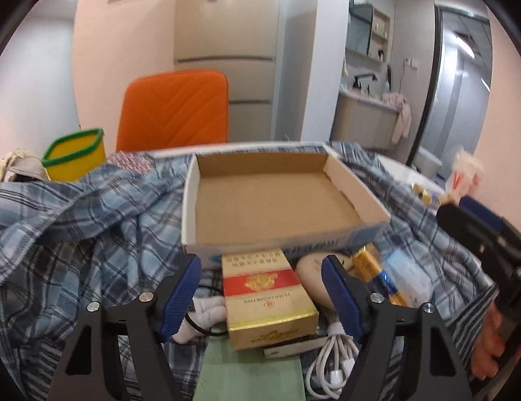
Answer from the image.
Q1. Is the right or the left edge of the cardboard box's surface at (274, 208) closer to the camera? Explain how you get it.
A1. Normal (right, down, forward): x=0.08, y=-0.78, z=-0.63
Result: Left.

